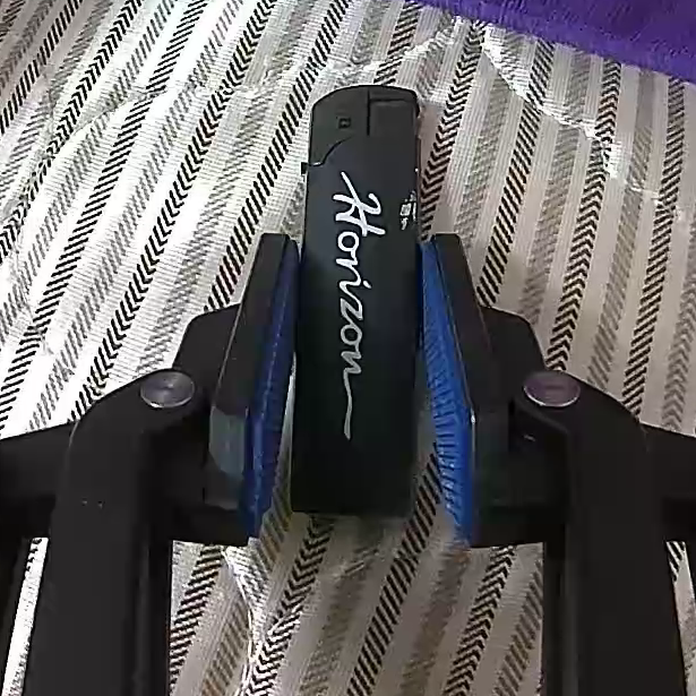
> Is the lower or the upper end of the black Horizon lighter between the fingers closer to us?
Lower
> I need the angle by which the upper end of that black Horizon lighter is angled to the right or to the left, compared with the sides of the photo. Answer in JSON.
{"direction": "right", "degrees": 2}
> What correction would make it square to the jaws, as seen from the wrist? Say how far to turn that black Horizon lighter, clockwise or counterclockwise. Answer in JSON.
{"turn": "CCW", "degrees": 2}
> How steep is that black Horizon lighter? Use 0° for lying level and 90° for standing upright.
5°
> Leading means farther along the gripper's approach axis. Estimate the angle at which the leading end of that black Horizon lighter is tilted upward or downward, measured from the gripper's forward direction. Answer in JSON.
{"direction": "up", "degrees": 48}
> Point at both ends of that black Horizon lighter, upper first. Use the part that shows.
366,86 and 352,517
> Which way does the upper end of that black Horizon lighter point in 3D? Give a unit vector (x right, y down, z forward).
(0.04, -1.00, 0.09)
